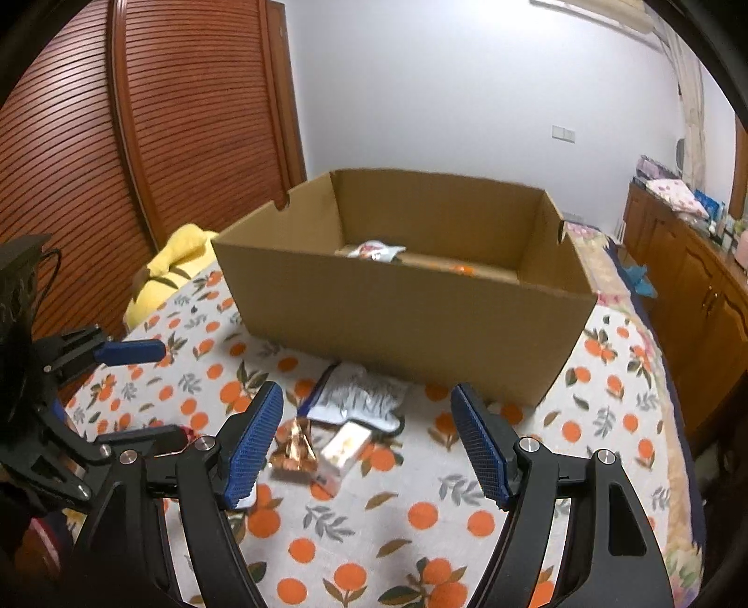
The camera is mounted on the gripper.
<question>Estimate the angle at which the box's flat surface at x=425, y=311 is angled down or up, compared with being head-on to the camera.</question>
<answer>43° down</answer>
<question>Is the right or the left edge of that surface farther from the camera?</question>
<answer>left</answer>
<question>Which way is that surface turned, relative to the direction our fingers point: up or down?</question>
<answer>down</answer>
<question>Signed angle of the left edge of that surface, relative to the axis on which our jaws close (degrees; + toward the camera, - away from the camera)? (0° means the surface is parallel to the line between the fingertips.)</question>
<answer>-22</answer>
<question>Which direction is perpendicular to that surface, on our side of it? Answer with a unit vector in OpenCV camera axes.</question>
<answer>[-0.35, 0.64, -0.68]</answer>
